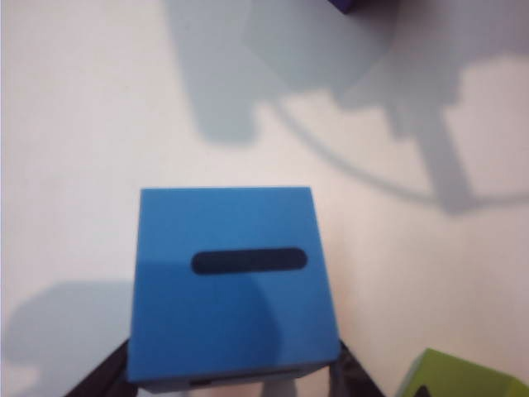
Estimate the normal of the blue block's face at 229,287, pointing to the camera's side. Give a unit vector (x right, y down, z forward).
(0.12, -0.50, -0.86)
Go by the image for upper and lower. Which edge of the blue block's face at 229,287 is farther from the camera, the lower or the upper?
upper
